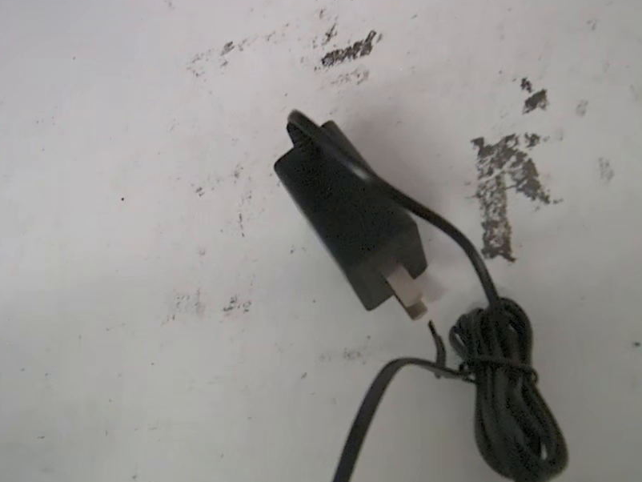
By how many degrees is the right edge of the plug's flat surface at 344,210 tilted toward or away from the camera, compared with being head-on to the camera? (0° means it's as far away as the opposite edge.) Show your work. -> Normal (right, down, forward): (-0.35, -0.40, -0.85)
Result: 21 deg toward
